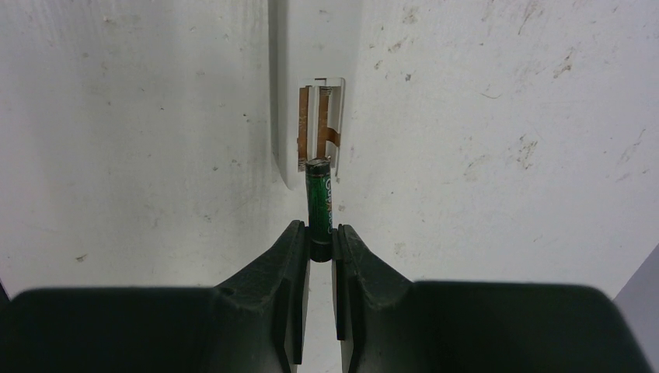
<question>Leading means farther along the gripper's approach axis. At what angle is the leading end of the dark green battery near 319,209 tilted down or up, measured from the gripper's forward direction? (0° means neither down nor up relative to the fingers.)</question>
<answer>57 deg up</answer>
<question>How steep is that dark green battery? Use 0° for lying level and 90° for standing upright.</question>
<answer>16 deg</answer>
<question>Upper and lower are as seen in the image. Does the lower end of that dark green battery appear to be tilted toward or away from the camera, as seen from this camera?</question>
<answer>away from the camera</answer>
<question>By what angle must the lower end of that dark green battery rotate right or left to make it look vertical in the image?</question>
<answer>turn it 2 deg left</answer>
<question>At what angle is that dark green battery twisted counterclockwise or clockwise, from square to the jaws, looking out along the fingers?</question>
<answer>2 deg counterclockwise</answer>
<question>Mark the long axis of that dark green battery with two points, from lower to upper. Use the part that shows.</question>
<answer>321,261 and 317,158</answer>
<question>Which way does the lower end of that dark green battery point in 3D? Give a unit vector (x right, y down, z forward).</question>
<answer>x=0.03, y=0.96, z=0.29</answer>
